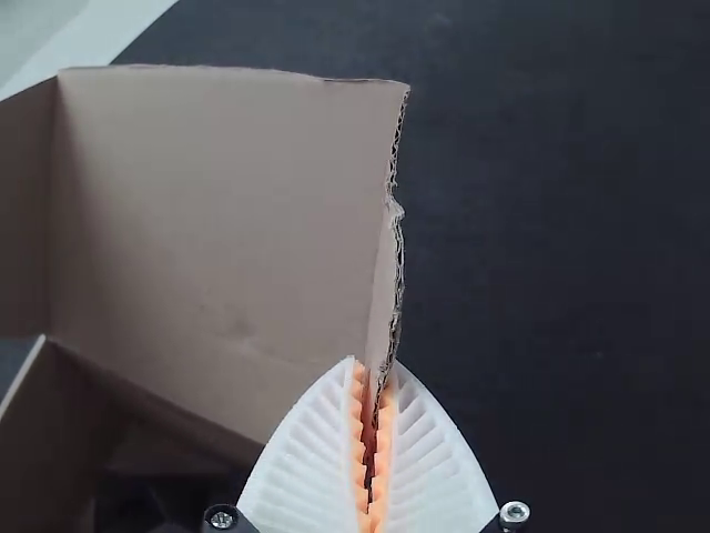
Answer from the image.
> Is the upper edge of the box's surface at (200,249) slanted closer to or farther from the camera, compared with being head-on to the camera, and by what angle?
Closer to the camera by 13 degrees
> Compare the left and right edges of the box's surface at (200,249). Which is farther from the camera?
The left edge
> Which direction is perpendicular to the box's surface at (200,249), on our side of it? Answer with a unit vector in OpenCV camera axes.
(-0.39, 0.21, -0.90)
